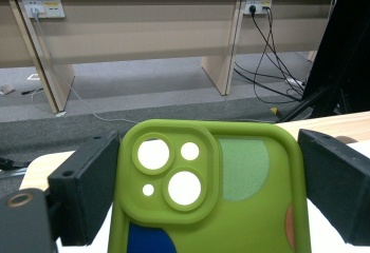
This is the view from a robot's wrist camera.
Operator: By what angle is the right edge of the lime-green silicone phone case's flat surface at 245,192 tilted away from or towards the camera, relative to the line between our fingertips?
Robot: Away by 1°.
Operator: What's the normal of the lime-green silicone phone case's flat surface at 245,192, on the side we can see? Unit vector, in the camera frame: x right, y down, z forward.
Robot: x=0.00, y=-0.18, z=-0.98
